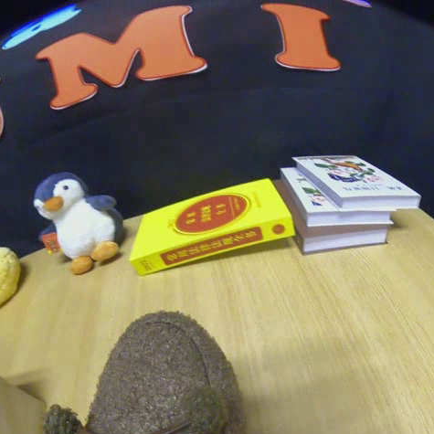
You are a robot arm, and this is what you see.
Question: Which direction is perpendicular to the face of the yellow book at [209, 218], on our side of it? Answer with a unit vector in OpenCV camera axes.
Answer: x=-0.31, y=-0.82, z=-0.48

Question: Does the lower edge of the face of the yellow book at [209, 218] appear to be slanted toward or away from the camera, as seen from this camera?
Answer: Toward

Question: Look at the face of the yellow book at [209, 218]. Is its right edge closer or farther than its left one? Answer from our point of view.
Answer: Closer

